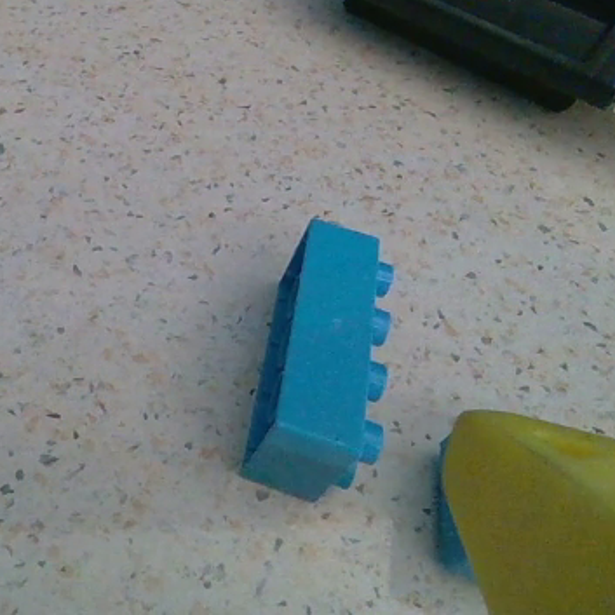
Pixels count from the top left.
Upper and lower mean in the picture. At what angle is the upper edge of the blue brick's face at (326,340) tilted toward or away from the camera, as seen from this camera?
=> 31 degrees away from the camera
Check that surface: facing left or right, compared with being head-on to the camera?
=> Right
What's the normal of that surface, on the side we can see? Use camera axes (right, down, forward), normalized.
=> x=0.28, y=-0.54, z=-0.80
